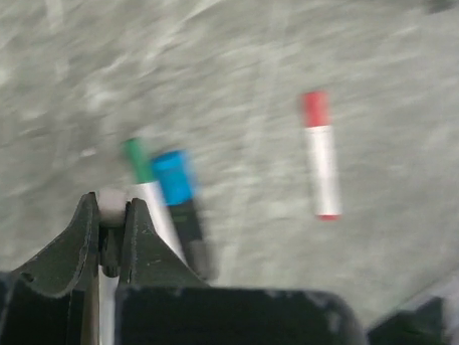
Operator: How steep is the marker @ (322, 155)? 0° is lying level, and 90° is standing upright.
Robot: 1 degree
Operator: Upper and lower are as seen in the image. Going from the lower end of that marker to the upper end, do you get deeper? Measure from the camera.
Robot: no
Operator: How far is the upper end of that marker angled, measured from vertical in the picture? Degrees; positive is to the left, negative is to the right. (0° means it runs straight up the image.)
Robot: 7
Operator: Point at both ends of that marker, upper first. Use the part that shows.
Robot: (314, 91) and (329, 219)
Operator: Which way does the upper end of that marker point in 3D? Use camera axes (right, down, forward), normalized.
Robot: x=-0.16, y=-0.93, z=-0.32
